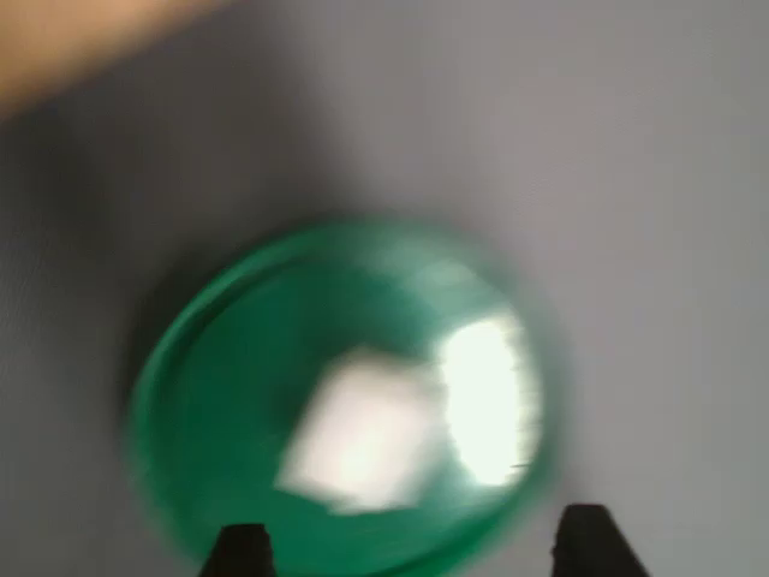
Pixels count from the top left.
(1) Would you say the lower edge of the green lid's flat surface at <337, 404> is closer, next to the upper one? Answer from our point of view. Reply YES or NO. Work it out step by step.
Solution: Normal (right, down, forward): [0.13, 0.30, -0.95]
Result: NO
